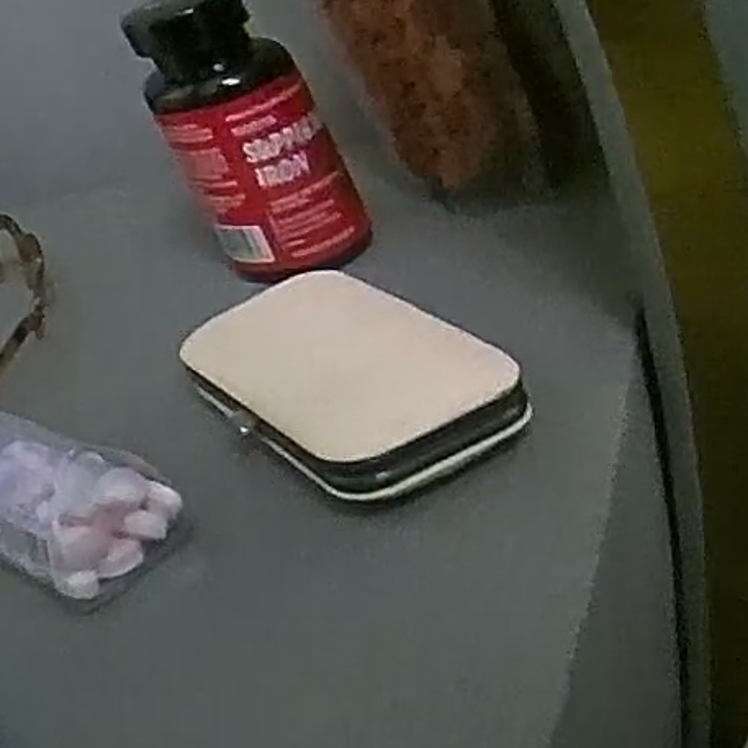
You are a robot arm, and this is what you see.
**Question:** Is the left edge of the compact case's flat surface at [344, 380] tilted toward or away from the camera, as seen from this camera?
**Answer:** Away

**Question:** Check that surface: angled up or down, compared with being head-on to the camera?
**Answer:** Up

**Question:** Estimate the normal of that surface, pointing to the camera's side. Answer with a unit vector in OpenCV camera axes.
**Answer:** [-0.29, -0.84, -0.46]

